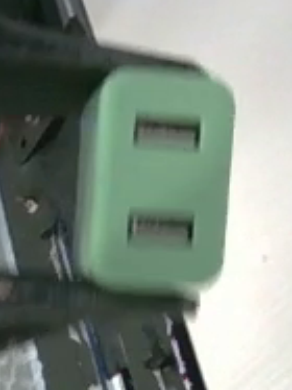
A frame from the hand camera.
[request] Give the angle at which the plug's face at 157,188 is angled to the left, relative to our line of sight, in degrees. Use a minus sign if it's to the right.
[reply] -5
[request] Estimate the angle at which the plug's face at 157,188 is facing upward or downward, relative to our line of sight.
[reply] Up by 4°.
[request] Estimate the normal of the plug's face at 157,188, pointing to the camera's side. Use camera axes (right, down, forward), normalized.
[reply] (0.08, -0.07, -0.99)
